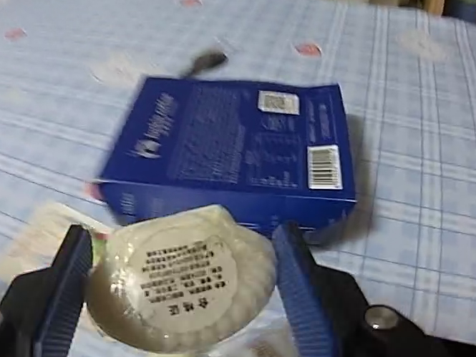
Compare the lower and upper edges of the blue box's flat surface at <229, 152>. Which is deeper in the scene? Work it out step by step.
Normal (right, down, forward): (0.03, -0.70, -0.71)
Result: Upper.
